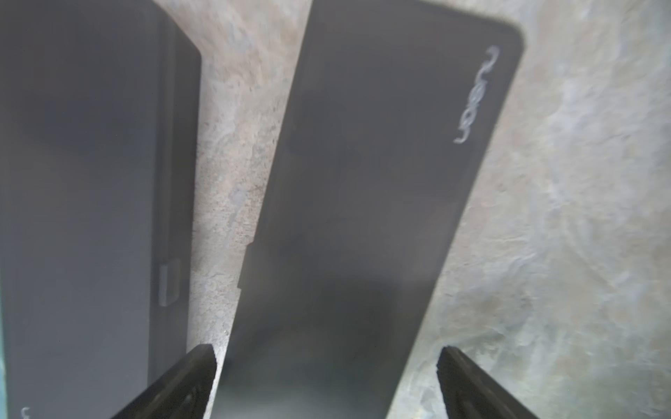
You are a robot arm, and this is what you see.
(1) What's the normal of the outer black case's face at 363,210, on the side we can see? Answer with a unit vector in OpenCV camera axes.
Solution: [-0.01, 0.10, -0.99]
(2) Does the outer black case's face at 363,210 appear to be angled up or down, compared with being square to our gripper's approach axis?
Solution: up
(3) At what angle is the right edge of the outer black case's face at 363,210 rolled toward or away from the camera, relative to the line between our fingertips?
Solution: toward by 2°
